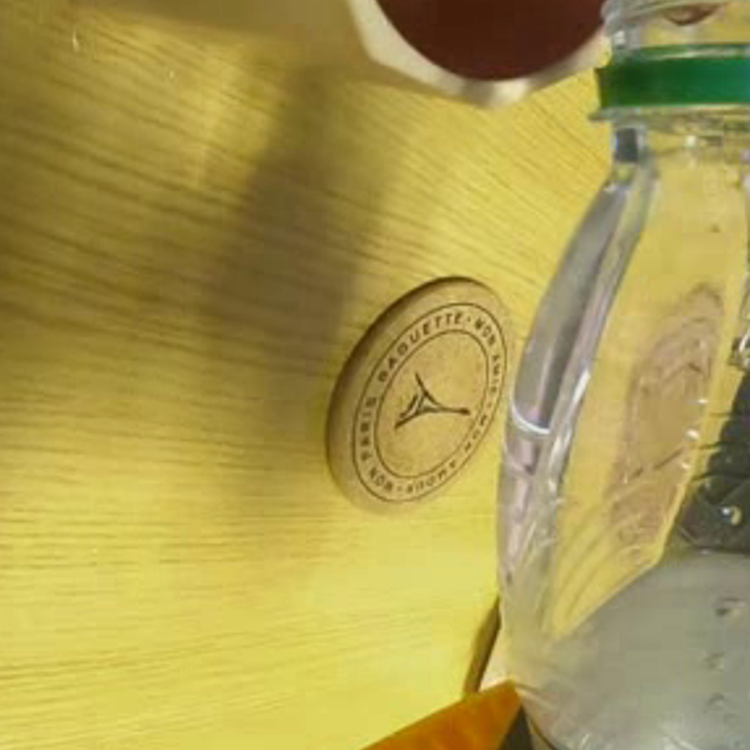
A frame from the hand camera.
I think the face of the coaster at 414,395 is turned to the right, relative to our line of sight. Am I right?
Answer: yes
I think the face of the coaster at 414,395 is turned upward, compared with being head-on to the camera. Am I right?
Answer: no
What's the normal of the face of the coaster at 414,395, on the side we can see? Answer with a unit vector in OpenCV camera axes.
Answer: [0.69, 0.28, -0.67]
